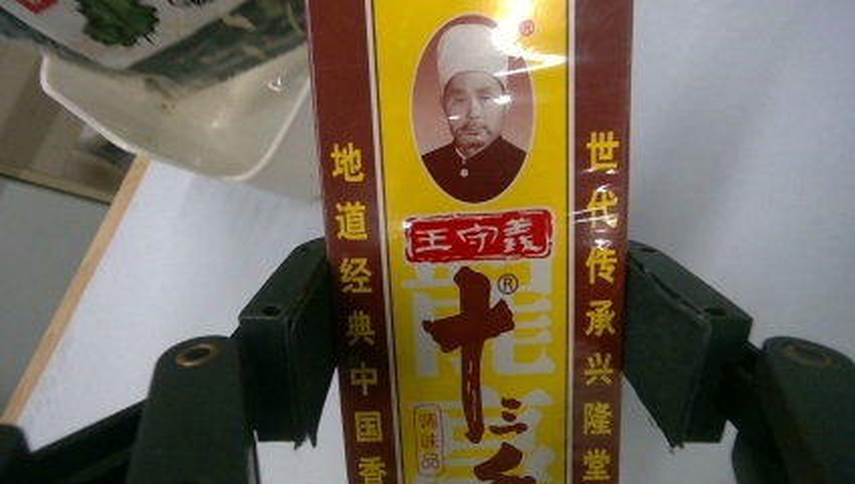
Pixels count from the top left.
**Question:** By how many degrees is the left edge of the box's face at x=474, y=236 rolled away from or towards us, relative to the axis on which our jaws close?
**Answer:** 1 degree away

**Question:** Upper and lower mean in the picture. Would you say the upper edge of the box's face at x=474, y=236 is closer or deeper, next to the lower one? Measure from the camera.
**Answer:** closer

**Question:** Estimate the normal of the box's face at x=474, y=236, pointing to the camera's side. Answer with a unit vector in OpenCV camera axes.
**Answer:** [-0.02, 0.17, -0.99]

